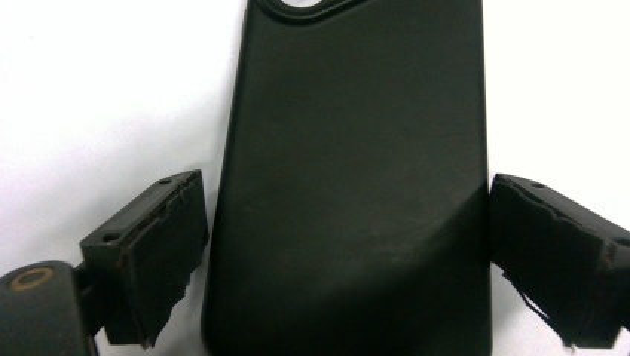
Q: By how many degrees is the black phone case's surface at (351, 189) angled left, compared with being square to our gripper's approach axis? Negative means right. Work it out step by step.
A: Normal (right, down, forward): [0.02, -0.22, -0.98]
Fingers: [0.00, -0.30, 0.95]
Result: -2
